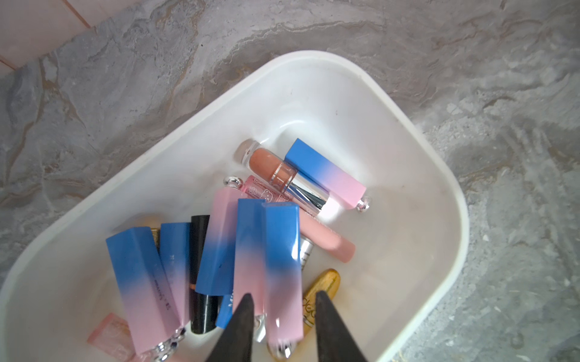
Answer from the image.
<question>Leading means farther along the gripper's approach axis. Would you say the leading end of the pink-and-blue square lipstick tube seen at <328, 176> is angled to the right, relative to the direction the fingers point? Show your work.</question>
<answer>Ends: left <290, 147>; right <368, 207>
Axis, right to left (right, down, forward): x=-0.81, y=-0.59, z=0.01
Fingers: x=-0.02, y=-0.44, z=0.90
Result: No.</answer>
